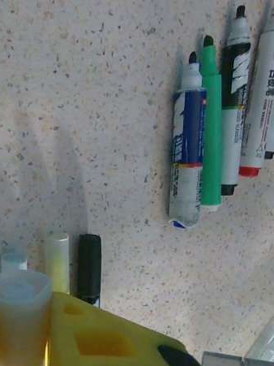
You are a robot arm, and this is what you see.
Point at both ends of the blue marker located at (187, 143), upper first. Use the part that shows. (192, 52) and (182, 227)
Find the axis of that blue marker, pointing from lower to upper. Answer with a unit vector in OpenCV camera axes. x=0.03, y=-0.99, z=-0.13
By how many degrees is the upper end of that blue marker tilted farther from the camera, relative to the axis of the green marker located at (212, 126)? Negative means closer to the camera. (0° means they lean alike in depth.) 6
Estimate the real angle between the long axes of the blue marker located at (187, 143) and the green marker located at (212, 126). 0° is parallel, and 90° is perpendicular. 7 degrees
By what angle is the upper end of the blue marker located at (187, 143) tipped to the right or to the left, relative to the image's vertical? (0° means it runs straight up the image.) 3 degrees right
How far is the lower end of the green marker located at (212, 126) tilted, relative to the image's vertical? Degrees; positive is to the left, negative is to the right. 0
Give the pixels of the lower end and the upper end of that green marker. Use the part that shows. (212, 210) and (211, 34)
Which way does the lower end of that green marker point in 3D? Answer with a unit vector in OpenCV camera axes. x=0.06, y=0.97, z=0.22
